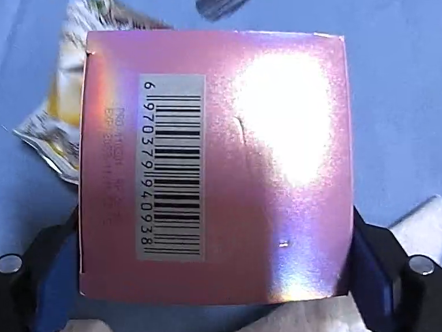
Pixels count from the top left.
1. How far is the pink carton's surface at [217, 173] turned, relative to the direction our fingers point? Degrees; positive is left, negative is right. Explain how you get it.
Normal (right, down, forward): (0.05, -0.02, -1.00)
Fingers: (-0.03, -0.43, 0.90)
Result: -1
